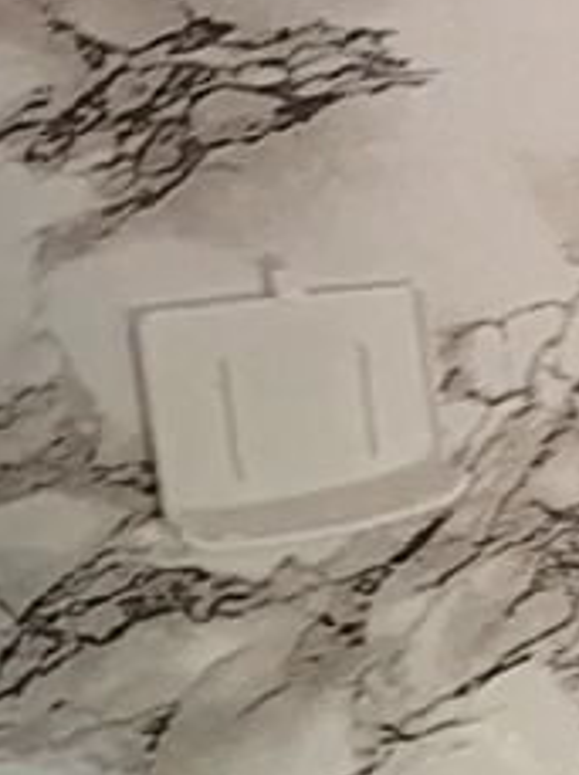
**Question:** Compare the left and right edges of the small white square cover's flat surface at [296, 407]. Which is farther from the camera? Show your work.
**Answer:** Normal (right, down, forward): x=0.46, y=-0.04, z=-0.89
Result: right

